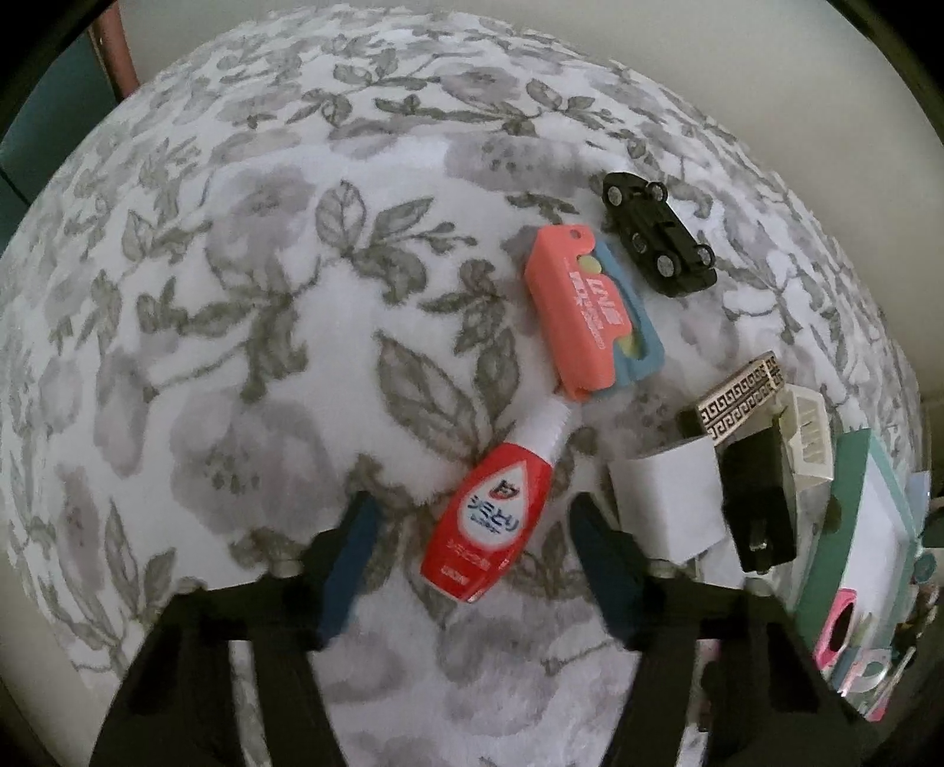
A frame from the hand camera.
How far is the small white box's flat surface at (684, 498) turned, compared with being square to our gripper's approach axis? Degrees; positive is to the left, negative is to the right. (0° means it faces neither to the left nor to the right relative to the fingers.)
-8
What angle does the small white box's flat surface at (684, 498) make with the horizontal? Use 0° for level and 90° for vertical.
1°
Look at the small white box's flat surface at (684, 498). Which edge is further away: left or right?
The right edge
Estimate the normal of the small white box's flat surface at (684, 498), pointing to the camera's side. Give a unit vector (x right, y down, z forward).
x=0.14, y=-0.25, z=-0.96
